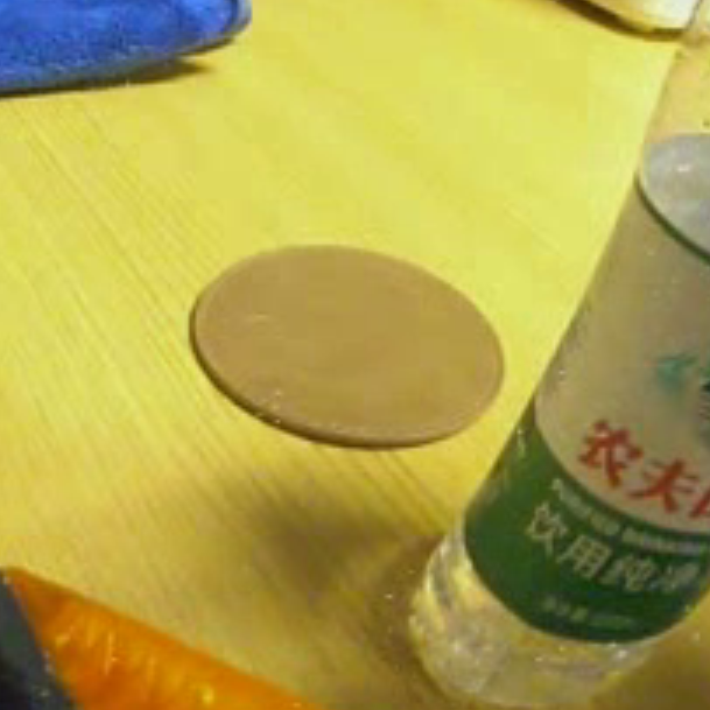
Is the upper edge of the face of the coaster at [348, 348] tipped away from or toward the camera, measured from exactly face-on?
Away.
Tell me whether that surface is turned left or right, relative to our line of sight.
Right.
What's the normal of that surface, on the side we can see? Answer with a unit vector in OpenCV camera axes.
x=0.27, y=-0.73, z=-0.62
